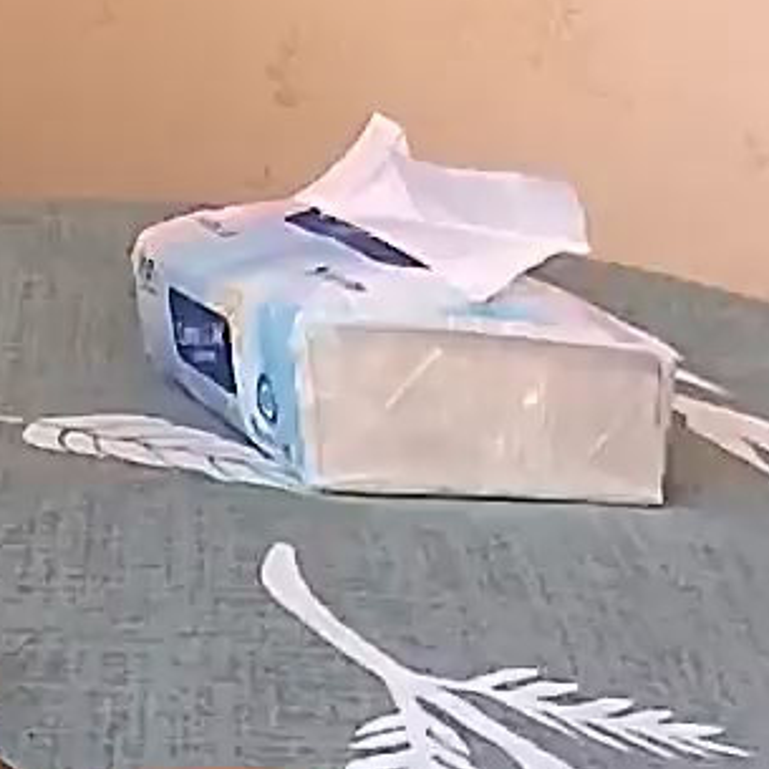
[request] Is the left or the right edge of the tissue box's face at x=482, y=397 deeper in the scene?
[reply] the right edge
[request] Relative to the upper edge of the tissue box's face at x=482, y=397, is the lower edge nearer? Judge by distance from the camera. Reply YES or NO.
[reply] NO
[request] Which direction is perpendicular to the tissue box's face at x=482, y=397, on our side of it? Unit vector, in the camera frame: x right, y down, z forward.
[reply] x=0.37, y=0.19, z=-0.91
